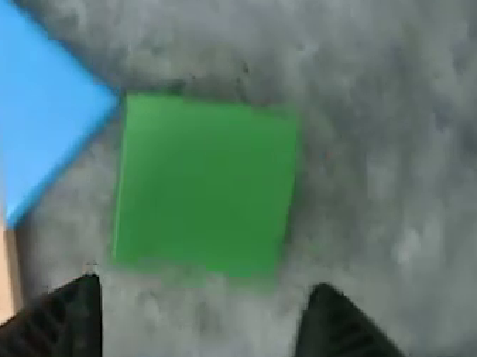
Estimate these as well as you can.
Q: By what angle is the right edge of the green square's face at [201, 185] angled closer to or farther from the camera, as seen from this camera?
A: Farther from the camera by 4°.
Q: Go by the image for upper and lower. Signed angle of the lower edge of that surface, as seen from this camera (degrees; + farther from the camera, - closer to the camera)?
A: 15
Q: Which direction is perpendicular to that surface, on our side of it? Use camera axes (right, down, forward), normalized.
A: x=0.13, y=0.25, z=-0.96
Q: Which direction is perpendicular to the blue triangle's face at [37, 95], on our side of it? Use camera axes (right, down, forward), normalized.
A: x=0.08, y=0.19, z=-0.98
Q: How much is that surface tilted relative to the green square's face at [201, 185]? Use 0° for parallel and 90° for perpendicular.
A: 4°.
